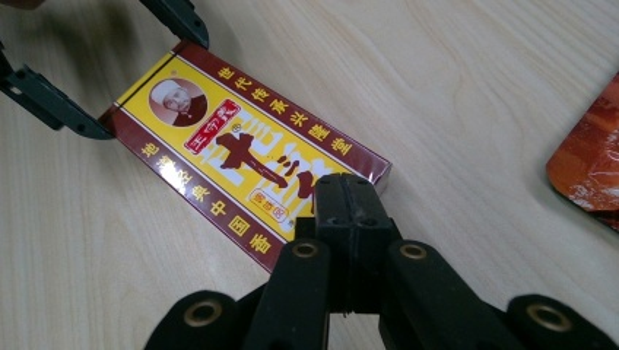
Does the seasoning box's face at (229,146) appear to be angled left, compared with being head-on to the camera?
yes

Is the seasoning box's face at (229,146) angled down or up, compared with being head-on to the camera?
up

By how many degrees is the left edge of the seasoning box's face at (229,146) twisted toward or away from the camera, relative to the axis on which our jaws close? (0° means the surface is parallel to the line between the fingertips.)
8° away from the camera

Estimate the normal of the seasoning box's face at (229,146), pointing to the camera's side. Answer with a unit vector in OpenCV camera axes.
(-0.14, -0.38, -0.92)

